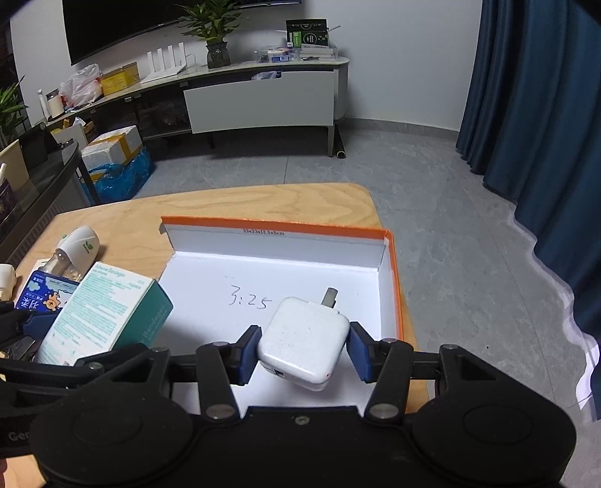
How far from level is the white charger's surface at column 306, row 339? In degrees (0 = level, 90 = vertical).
1°
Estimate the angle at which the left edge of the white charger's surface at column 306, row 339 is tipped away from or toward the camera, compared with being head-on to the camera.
1° away
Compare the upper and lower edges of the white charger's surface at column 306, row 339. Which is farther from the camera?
upper
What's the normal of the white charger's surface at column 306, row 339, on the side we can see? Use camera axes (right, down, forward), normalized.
[-0.03, -0.70, -0.71]
